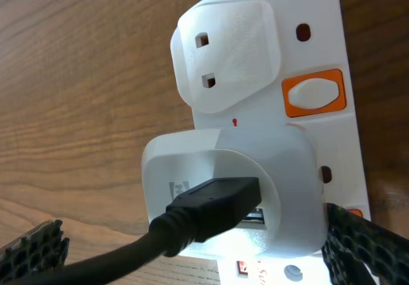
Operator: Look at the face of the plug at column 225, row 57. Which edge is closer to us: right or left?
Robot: right
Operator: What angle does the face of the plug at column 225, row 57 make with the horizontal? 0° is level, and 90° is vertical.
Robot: 1 degree
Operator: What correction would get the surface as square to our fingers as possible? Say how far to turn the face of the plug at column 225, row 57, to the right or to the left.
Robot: turn it 32 degrees right
